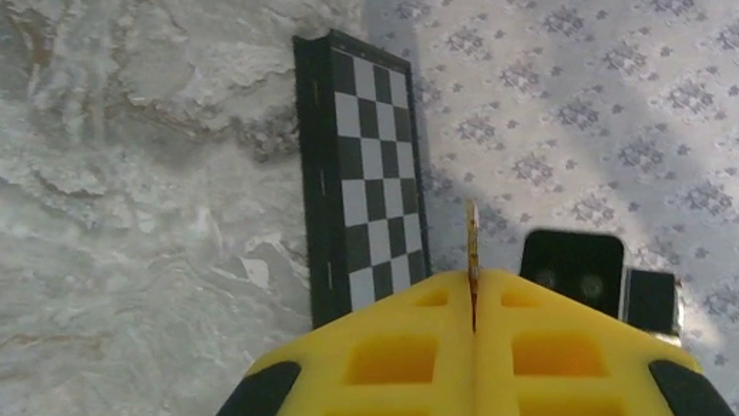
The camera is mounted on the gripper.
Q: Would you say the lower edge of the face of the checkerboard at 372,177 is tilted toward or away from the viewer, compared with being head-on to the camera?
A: Toward.
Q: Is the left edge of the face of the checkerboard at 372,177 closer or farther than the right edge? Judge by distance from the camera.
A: Closer.
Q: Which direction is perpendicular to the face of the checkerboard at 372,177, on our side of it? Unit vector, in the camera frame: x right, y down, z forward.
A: [0.88, -0.08, -0.47]
